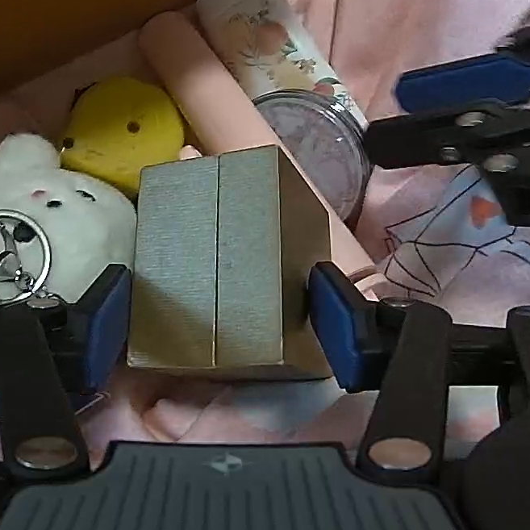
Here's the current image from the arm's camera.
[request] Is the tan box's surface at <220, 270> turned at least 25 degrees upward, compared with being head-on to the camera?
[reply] no
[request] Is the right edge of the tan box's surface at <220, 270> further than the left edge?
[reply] no
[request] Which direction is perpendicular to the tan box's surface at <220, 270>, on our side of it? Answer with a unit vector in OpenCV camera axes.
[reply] x=-0.28, y=-0.28, z=-0.92
